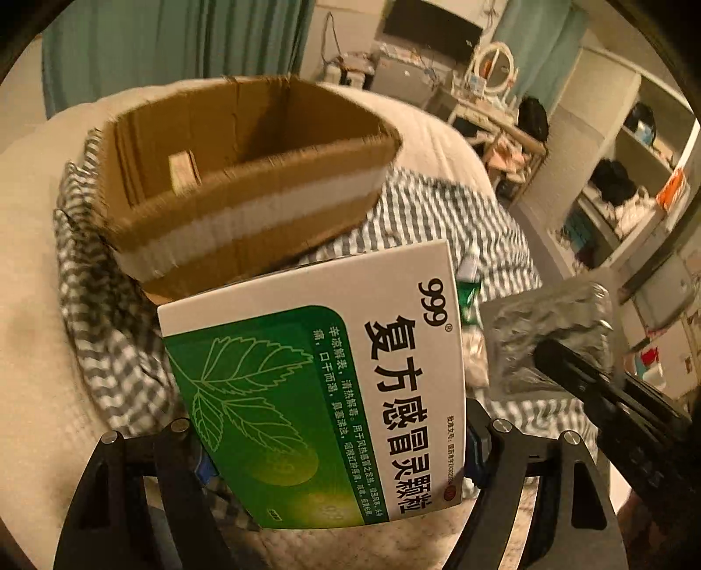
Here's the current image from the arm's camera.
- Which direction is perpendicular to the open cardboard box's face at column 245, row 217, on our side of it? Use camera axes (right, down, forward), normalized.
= x=0.67, y=0.68, z=-0.31
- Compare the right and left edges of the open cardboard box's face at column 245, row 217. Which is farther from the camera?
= the right edge
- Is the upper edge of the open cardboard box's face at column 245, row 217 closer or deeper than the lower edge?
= closer
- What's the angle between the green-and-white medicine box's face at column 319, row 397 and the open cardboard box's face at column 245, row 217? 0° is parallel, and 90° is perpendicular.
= 68 degrees
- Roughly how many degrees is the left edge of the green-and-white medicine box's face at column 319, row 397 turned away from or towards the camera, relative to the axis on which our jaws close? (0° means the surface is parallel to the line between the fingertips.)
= away from the camera by 2 degrees
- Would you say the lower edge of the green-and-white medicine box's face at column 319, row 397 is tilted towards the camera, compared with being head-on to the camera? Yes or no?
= no
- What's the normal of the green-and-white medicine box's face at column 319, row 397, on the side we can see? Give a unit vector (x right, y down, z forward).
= x=0.02, y=0.08, z=-1.00
